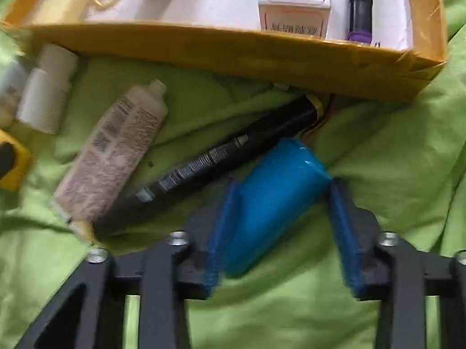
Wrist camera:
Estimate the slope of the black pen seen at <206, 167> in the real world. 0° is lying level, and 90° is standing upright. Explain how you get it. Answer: Ends: left <95, 232>; right <319, 100>
Axis, right to left (right, down, forward): x=-0.86, y=0.51, z=0.06
Up: x=-0.20, y=-0.13, z=-0.97
Result: 3°
